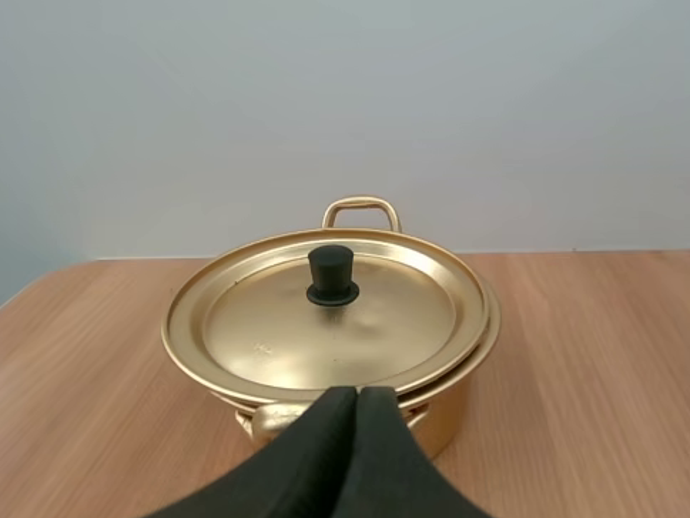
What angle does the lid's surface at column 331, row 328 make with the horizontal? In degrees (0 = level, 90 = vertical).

2°

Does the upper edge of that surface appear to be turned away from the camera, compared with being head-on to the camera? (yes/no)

yes

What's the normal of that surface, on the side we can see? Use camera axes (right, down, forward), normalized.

(-0.06, -0.89, -0.45)

